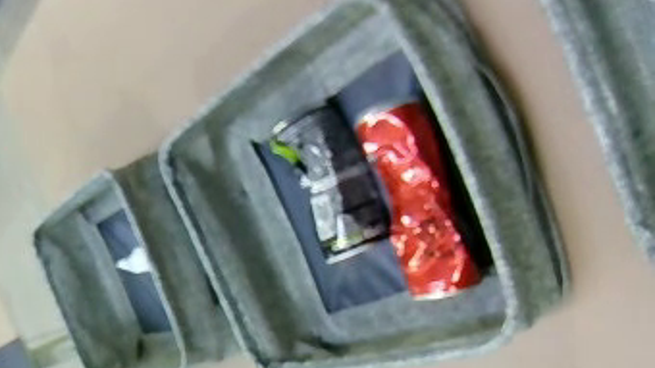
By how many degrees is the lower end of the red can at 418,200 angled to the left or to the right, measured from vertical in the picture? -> 15 deg to the right.
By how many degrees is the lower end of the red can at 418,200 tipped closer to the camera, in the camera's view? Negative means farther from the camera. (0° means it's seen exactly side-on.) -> -6
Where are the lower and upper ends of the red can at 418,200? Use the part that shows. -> 441,296 and 391,104
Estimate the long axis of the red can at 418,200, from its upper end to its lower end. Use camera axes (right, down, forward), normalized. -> x=0.27, y=0.96, z=0.05
